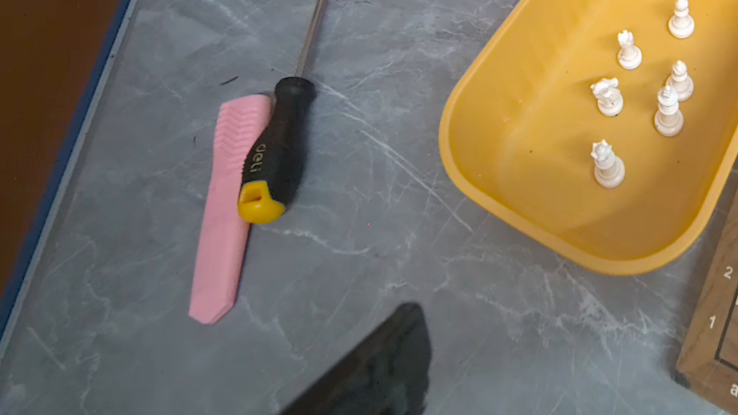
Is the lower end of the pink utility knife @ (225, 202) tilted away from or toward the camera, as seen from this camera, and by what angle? toward by 22°
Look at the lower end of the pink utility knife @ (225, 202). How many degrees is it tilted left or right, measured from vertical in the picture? left by 8°
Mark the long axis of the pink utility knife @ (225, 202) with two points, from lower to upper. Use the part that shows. (209, 323) and (241, 93)
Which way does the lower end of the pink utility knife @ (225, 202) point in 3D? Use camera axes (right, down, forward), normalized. (0.07, 0.94, -0.35)
